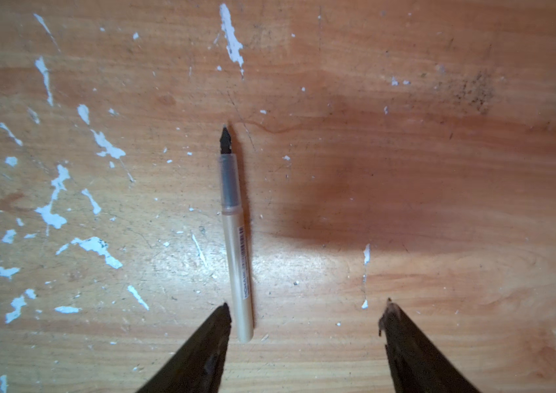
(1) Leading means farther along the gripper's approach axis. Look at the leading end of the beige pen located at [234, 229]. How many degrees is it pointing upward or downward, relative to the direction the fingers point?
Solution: Up by 73°
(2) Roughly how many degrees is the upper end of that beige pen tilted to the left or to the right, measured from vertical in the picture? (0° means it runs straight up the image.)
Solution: Left by 6°
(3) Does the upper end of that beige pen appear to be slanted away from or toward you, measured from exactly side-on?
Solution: Toward
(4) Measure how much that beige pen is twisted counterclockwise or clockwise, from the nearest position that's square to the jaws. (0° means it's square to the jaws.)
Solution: CCW by 3°
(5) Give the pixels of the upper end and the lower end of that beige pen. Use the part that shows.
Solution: [223, 126] and [245, 342]
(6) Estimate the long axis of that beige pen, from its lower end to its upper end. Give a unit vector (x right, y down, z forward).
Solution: [-0.07, -0.98, -0.20]
